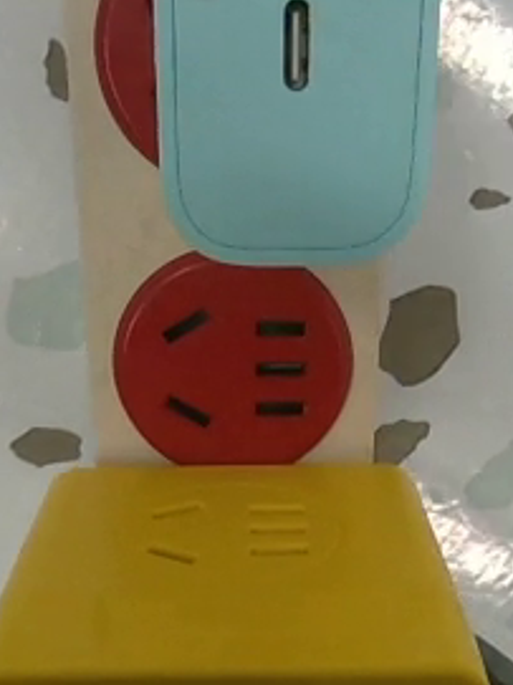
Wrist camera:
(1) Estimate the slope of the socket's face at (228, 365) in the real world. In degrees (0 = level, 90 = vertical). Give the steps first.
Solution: Normal (right, down, forward): (0.01, 0.23, -0.97)
Up: (-0.06, 0.25, -0.97)
Result: 4°.
